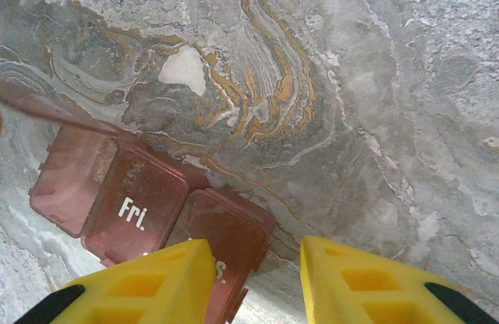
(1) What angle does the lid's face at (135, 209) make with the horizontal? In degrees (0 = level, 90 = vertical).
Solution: 3°.
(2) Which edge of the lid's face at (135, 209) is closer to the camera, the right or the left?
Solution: The right edge.
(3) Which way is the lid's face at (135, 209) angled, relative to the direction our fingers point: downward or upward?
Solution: Upward.
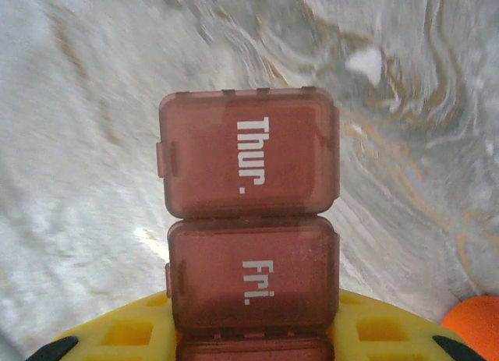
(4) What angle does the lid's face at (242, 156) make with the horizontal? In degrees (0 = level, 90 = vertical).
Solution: 14°.
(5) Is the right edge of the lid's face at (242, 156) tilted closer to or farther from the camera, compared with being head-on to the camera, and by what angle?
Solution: Closer to the camera by 2°.
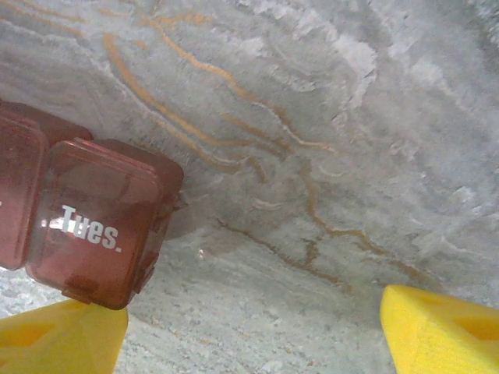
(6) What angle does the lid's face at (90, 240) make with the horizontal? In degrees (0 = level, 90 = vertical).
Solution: 1°.
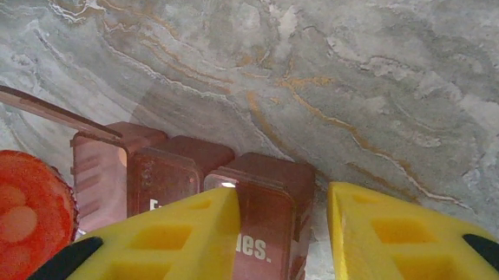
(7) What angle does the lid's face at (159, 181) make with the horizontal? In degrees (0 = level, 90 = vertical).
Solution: 2°.
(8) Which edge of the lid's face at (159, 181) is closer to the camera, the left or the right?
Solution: The right edge.
